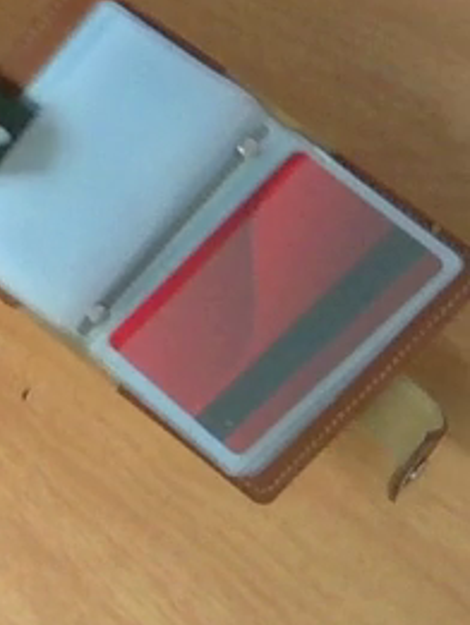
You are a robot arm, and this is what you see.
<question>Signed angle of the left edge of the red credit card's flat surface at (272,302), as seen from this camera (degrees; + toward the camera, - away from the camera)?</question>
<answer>-5</answer>
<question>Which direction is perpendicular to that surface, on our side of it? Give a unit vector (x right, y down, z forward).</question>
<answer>(-0.12, -0.08, -0.99)</answer>
